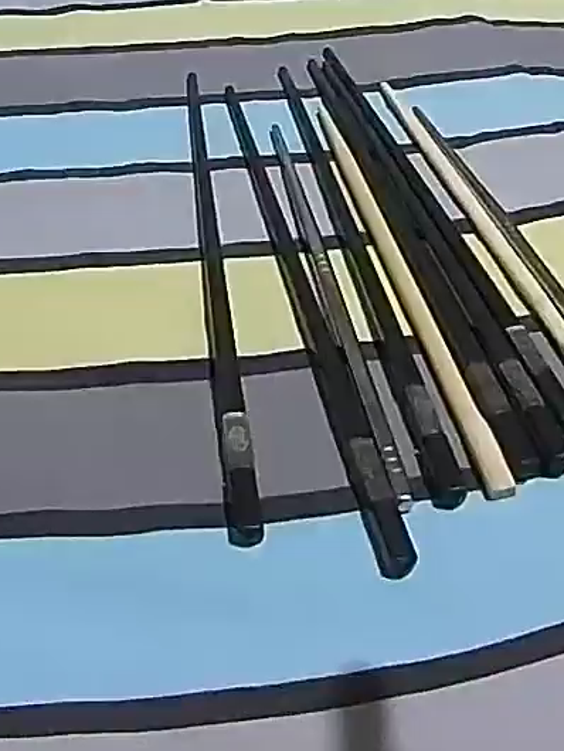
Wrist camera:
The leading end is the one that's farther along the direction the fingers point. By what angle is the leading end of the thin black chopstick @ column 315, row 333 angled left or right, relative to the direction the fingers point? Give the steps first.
Ends: upper column 227, row 87; lower column 404, row 575
Axis, lower to upper (right, down, forward): (-0.22, -0.72, 0.66)
Fingers: (-0.03, -0.55, 0.83)
Result: left by 11°
